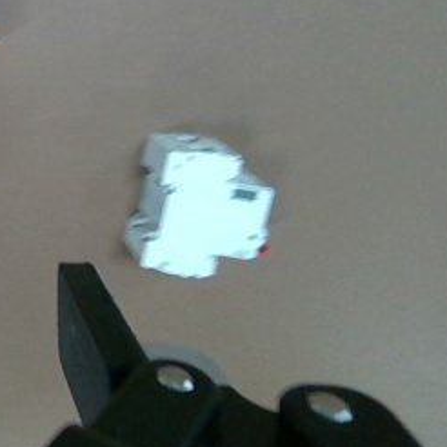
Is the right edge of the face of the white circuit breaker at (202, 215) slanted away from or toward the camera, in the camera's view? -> Away.
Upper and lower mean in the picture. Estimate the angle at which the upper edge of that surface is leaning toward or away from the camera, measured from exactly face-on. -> 24 degrees toward.
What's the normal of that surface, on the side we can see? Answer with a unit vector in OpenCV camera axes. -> (0.40, 0.39, -0.83)
